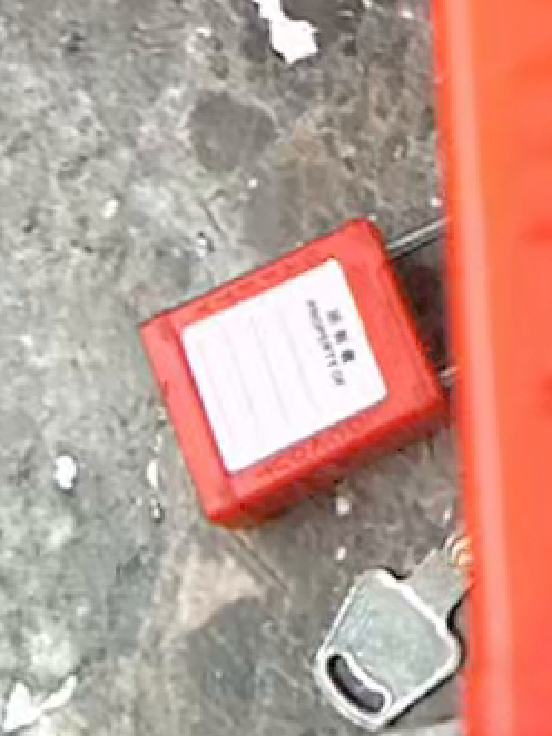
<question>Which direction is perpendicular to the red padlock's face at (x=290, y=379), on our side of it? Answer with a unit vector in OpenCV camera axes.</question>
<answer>(-0.25, -0.16, -0.96)</answer>
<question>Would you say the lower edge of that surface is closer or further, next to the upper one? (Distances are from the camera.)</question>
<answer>Closer</answer>
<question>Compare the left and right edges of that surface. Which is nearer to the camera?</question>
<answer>Right</answer>
